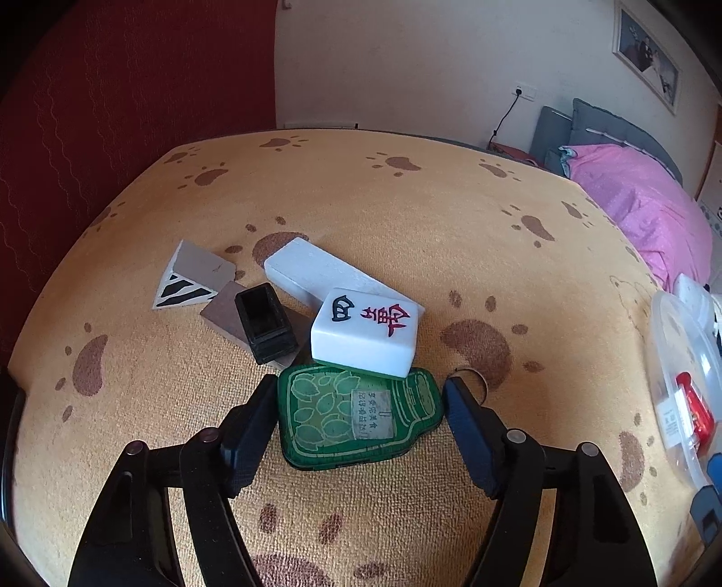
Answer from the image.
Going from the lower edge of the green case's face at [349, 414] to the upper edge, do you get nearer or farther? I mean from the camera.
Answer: farther
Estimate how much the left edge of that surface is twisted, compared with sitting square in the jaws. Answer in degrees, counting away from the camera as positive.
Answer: -5
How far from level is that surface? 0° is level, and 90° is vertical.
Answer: 2 degrees
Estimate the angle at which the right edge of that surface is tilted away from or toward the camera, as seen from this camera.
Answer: away from the camera by 4 degrees
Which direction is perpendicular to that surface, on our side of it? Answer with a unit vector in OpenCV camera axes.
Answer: [0.10, -0.63, -0.77]
